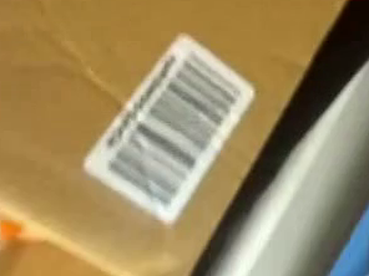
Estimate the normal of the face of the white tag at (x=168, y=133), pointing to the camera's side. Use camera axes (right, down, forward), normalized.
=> x=0.55, y=-0.14, z=-0.82
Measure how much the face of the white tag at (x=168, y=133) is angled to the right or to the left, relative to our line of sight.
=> 33 degrees right
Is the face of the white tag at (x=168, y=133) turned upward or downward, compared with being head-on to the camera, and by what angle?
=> 10 degrees up
